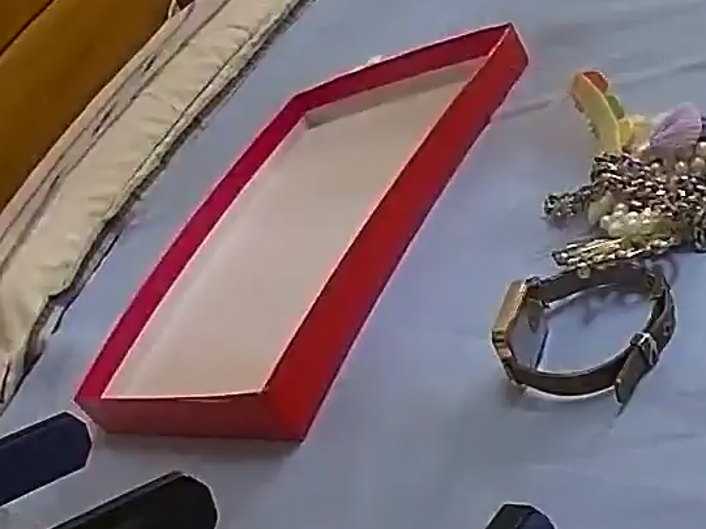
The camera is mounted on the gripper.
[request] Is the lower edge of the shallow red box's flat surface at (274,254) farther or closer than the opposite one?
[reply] closer
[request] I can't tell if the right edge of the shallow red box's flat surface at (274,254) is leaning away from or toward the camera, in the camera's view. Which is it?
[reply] toward
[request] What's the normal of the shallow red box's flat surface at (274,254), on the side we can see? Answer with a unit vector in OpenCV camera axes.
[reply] [-0.56, -0.70, -0.45]
